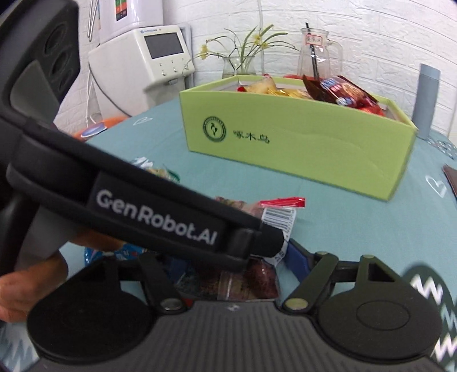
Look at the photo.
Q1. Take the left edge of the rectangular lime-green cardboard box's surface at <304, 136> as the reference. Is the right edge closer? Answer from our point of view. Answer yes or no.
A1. Yes

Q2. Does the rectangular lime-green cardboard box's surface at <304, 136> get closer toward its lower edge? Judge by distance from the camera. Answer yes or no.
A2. No

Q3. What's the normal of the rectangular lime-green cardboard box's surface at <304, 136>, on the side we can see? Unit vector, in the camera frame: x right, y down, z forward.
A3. (-0.51, 0.56, -0.66)

